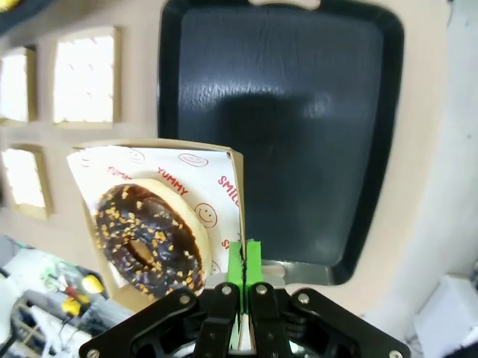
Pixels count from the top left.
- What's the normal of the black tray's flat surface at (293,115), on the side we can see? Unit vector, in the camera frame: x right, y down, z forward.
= [-0.16, 0.36, -0.92]
